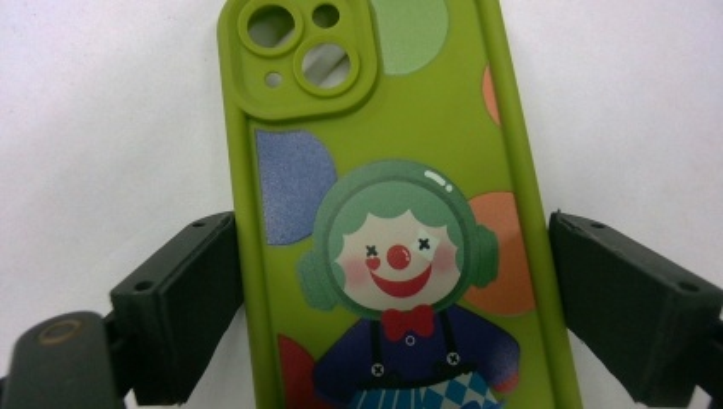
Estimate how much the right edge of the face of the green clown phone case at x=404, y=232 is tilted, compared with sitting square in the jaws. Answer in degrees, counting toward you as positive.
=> 1
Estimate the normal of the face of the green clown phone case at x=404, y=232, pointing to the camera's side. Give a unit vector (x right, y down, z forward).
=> (-0.02, -0.13, -0.99)
